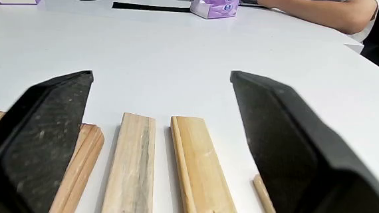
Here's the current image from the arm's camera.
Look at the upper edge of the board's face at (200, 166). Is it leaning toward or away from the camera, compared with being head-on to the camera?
Away.
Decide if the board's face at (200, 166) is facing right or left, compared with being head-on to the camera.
Right.
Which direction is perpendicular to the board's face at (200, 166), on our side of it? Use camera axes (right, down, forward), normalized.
(0.13, -0.74, -0.66)
